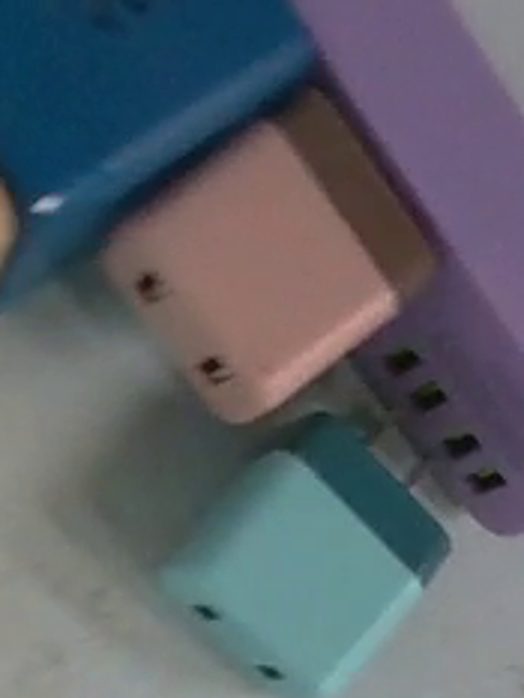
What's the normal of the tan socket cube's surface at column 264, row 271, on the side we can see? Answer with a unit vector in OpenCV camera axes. (0.31, -0.15, -0.94)
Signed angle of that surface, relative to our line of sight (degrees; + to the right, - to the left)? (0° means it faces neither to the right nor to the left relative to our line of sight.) 19
